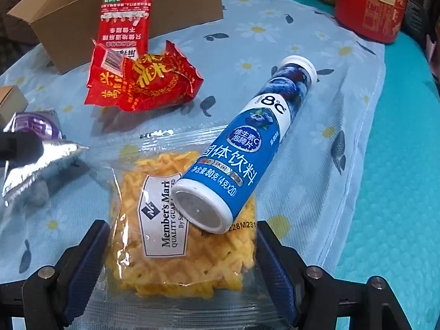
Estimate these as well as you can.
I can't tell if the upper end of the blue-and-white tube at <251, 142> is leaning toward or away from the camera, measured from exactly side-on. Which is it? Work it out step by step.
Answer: Ends: upper <304, 57>; lower <193, 223>
Axis, lower to upper (right, down, forward): (0.50, -0.65, 0.57)
Result: away from the camera
